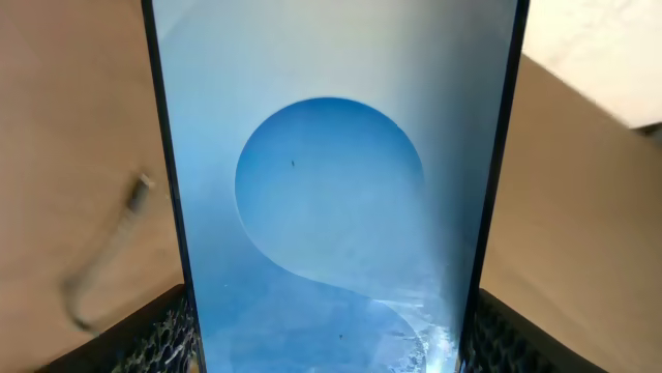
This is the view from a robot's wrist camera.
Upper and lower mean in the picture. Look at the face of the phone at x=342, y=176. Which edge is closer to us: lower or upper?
Upper

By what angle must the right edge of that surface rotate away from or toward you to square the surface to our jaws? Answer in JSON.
{"turn": "none", "degrees": 0}

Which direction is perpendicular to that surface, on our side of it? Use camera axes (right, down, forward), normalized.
(-0.01, 0.29, -0.96)

